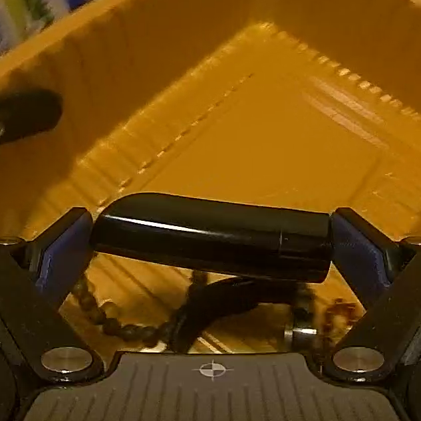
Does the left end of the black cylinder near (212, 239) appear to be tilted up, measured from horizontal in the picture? Yep
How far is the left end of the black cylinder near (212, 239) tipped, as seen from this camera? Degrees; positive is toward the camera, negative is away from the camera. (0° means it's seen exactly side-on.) 1
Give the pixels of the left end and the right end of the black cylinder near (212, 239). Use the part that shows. (94, 218) and (332, 253)
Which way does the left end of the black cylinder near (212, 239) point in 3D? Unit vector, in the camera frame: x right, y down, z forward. x=-0.99, y=-0.15, z=-0.01
